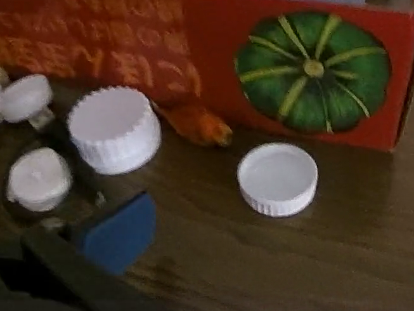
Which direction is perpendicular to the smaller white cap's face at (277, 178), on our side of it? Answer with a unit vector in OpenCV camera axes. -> [-0.17, -0.65, -0.74]
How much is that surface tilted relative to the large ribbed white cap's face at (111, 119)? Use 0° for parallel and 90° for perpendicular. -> 1°
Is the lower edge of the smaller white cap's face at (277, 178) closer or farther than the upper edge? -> closer
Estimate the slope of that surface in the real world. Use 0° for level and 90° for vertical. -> 3°
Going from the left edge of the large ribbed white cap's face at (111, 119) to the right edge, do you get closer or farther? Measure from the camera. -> closer
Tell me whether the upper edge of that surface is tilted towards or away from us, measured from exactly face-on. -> away from us
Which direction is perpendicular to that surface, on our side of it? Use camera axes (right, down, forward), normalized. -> [-0.15, -0.66, -0.74]
